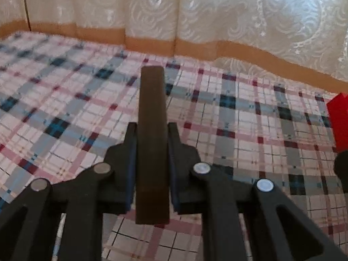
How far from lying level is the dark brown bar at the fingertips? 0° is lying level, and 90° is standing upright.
12 degrees
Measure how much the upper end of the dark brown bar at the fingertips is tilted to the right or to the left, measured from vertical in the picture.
0 degrees
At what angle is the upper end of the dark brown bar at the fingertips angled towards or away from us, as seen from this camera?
away by 28 degrees
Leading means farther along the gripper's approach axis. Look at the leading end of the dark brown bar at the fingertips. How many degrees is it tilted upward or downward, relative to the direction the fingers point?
up by 32 degrees
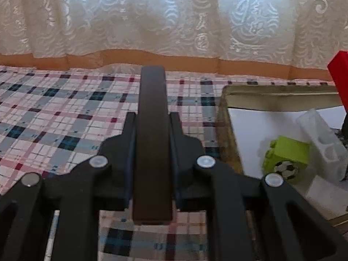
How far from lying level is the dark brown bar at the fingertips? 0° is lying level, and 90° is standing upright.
12 degrees
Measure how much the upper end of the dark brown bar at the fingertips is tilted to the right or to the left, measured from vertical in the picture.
0 degrees
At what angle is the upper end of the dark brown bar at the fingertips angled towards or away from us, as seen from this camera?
away by 37 degrees
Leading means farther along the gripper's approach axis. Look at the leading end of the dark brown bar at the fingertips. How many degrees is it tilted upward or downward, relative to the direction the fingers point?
up by 22 degrees
